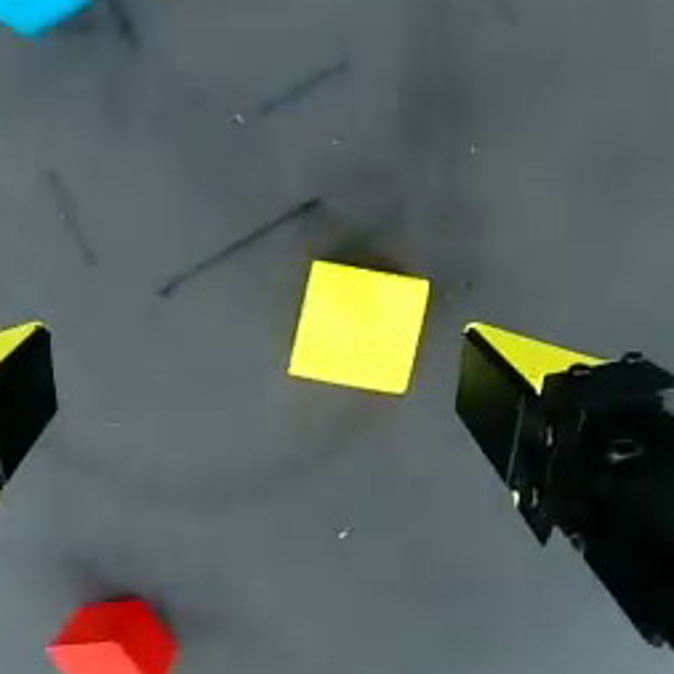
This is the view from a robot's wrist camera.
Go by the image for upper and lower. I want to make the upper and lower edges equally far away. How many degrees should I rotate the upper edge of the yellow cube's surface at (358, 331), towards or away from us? turn it 10 degrees away from us
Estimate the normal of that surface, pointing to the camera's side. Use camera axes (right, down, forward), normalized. x=0.00, y=0.19, z=-0.98
